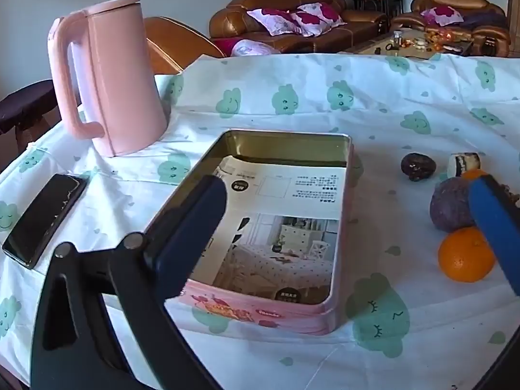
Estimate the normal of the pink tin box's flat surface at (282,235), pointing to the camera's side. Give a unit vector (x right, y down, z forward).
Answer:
x=-0.15, y=-0.74, z=-0.65
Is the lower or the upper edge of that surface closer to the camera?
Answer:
The lower edge
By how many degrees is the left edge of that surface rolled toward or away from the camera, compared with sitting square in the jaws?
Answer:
Away from the camera by 1°
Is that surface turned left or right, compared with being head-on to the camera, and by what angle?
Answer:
Left by 9°
